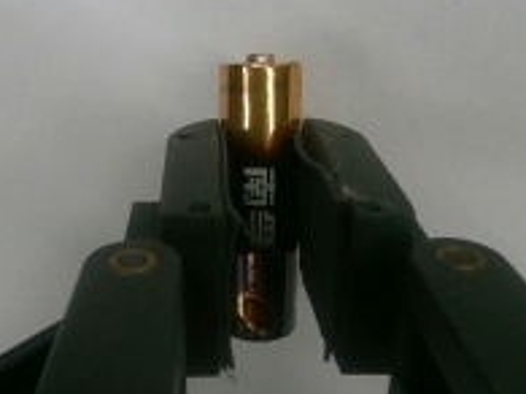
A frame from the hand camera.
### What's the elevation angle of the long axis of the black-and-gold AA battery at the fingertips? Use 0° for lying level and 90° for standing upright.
5 degrees

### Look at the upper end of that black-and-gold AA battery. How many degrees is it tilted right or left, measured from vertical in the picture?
0 degrees

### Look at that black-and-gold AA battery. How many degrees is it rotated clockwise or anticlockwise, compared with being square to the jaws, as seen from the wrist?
2 degrees anticlockwise

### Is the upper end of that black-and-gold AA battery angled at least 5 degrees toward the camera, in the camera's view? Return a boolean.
True

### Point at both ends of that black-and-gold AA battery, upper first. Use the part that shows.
(264,55) and (266,339)

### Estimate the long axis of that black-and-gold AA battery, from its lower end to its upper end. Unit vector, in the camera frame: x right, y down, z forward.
(-0.01, -0.97, -0.25)

